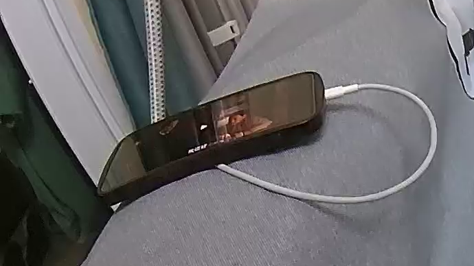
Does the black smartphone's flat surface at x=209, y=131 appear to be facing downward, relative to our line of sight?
no
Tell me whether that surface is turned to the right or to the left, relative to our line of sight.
to the left
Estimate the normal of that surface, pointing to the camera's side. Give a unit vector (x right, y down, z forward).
x=-0.35, y=-0.81, z=-0.47
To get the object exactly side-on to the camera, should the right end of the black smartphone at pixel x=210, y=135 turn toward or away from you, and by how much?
turn it 17 deg away from me
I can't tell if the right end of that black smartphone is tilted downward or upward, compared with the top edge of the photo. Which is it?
upward
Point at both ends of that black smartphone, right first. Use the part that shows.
x=328, y=99 and x=96, y=182
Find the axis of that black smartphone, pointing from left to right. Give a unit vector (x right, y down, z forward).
x=0.94, y=-0.26, z=-0.23
